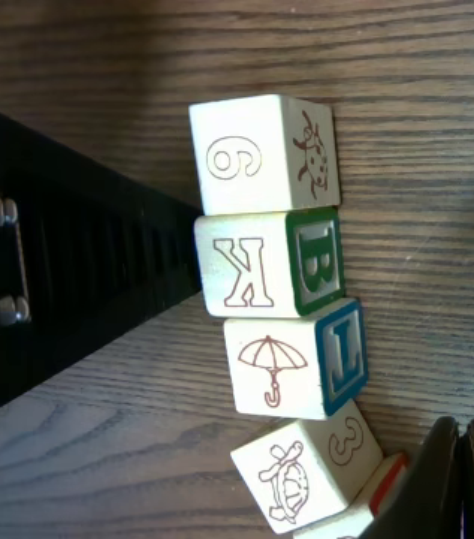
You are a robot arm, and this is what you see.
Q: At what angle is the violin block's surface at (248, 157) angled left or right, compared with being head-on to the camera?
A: 37 degrees left
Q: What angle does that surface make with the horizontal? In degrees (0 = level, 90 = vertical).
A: 1 degree
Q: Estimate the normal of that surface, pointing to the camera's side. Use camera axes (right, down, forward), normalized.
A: (-0.61, 0.17, -0.77)
